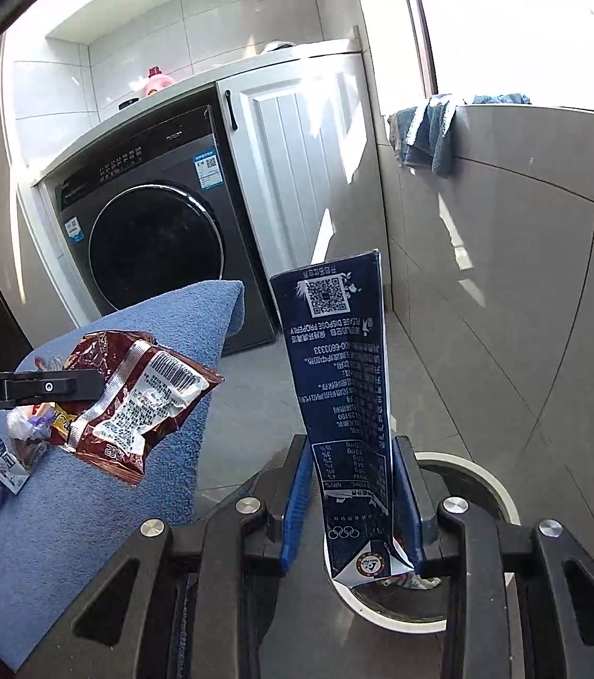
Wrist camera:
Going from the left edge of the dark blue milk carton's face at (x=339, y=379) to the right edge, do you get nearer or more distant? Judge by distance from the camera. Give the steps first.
Normal (right, down, forward): [-0.29, 0.18, -0.94]
Result: nearer
